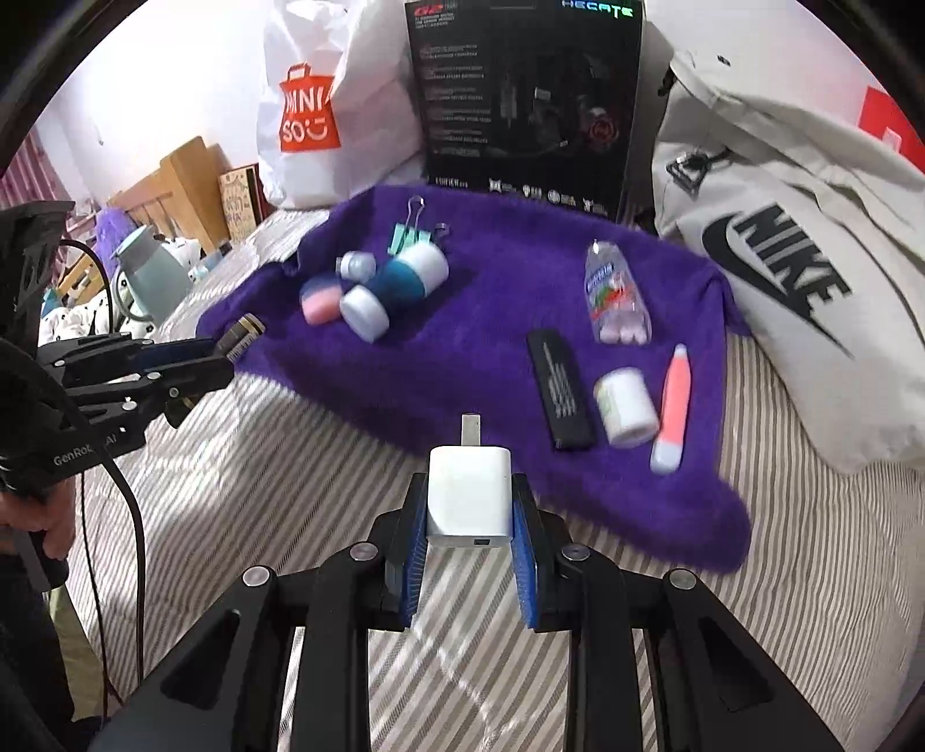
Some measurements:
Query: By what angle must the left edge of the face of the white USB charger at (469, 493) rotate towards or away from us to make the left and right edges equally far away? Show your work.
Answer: Normal (right, down, forward): [0.00, -0.55, -0.84]
Result: Turn it away from us by 1 degree.
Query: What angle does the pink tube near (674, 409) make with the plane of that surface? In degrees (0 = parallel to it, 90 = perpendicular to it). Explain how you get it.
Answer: Ends: upper (681, 344); lower (663, 474)
Axis, lower to upper (right, down, forward): [0.44, -0.75, 0.50]
Other normal: [0.00, -0.55, -0.84]
Result: 1 degree.
